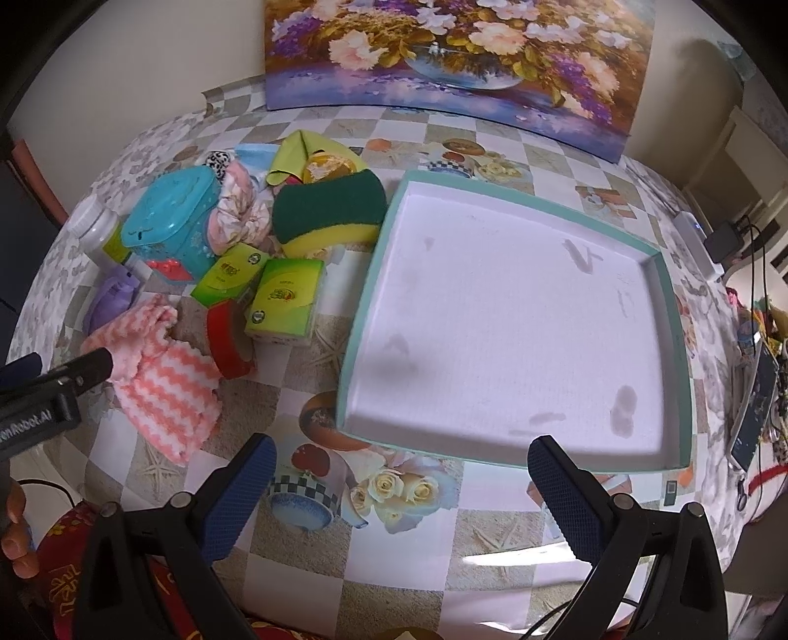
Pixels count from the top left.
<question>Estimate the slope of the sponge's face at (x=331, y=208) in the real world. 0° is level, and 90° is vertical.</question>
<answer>2°</answer>
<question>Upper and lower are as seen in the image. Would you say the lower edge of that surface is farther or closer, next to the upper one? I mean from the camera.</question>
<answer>closer</answer>
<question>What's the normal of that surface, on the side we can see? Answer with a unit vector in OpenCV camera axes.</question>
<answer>x=0.00, y=-0.39, z=-0.92</answer>
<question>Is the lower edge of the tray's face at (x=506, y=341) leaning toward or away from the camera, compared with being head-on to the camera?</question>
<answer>toward</answer>
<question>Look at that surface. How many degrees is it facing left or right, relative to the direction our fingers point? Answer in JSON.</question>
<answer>{"direction": "right", "degrees": 2}</answer>
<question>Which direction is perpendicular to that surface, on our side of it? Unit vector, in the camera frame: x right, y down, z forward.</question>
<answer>x=0.01, y=-0.43, z=-0.90</answer>
